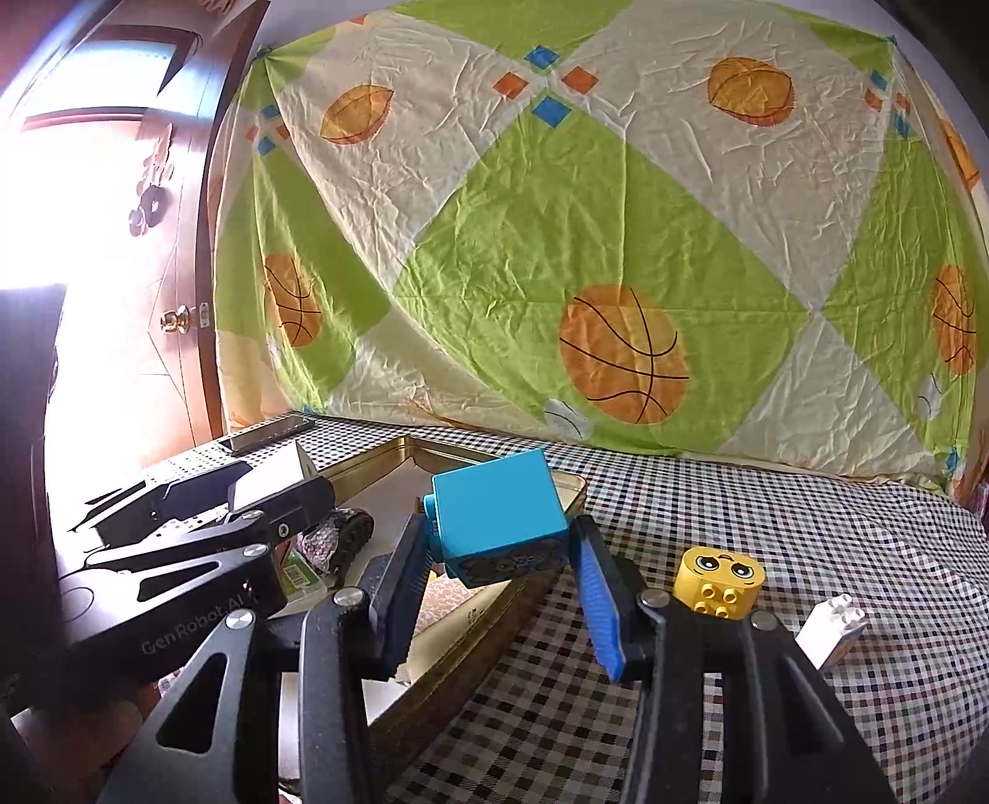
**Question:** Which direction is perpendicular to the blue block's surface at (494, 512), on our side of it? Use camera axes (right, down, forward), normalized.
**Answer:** x=-0.19, y=-0.68, z=-0.71

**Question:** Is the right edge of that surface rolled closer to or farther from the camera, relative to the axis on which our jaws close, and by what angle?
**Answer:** 11 degrees closer.

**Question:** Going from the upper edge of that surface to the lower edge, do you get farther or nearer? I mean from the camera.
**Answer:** Nearer.

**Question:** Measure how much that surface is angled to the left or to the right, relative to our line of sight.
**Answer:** 12 degrees left.

